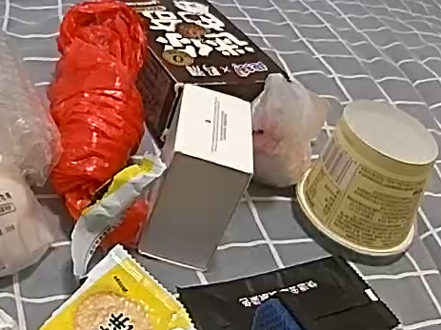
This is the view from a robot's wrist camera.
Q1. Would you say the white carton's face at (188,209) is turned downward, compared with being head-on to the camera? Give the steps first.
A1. Normal (right, down, forward): x=0.00, y=0.57, z=-0.82
Result: yes

